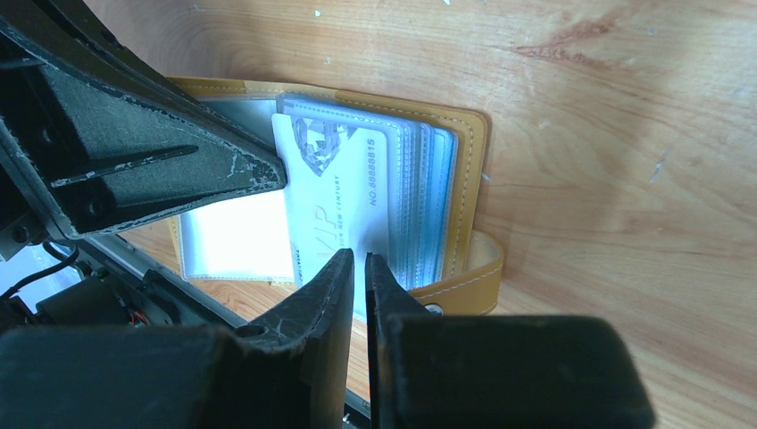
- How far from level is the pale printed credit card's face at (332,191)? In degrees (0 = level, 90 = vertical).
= 2 degrees.
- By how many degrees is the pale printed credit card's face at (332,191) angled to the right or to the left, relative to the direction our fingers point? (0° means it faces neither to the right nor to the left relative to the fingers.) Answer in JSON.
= {"direction": "left", "degrees": 33}
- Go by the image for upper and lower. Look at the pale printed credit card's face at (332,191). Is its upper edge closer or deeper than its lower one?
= Closer.
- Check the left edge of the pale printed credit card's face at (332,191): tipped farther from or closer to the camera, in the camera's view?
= Farther.
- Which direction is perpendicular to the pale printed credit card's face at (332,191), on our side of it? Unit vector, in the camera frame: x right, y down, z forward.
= [-0.51, 0.40, -0.76]
